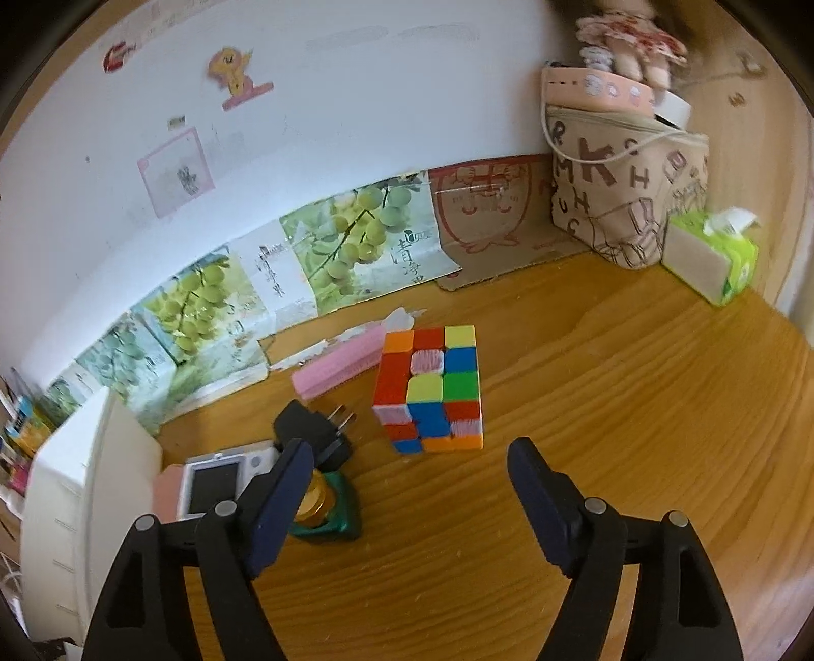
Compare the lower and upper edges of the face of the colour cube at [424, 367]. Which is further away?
The upper edge

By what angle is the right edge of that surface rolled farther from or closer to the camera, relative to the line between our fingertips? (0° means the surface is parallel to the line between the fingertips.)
11 degrees closer to the camera

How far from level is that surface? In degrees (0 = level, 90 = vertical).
2 degrees

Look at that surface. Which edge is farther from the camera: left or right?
The left edge

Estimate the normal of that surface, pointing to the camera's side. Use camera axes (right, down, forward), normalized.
(-0.20, -0.72, -0.67)

